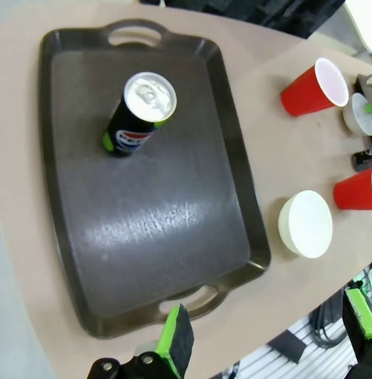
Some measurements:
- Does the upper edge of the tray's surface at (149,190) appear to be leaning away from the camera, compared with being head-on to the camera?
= Yes
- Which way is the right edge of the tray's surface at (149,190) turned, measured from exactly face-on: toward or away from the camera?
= Away
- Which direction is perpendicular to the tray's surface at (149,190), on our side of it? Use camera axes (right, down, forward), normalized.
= x=0.44, y=-0.17, z=-0.88
